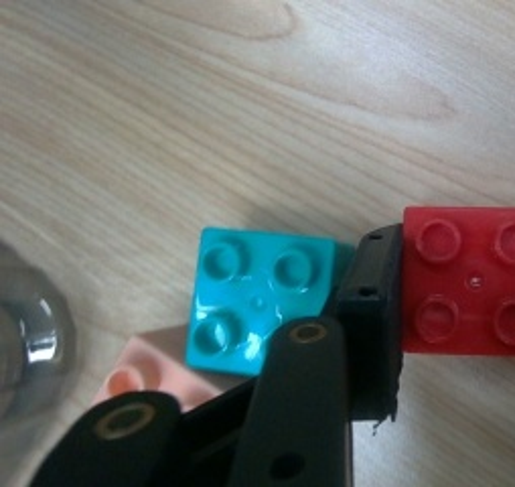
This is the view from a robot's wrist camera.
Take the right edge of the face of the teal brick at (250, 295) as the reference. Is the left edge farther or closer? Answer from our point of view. Farther.
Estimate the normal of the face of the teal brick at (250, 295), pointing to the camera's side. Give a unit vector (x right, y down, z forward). x=-0.42, y=-0.05, z=-0.91
